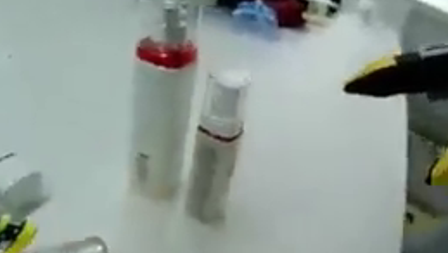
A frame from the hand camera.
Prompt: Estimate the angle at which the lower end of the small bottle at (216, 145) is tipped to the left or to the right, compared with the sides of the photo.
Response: to the left by 11 degrees

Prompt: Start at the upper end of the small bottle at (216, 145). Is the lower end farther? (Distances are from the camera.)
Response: yes

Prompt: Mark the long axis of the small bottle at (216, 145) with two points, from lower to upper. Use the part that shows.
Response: (201, 220) and (229, 69)

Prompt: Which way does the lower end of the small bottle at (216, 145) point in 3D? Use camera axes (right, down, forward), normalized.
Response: (-0.17, 0.88, 0.44)

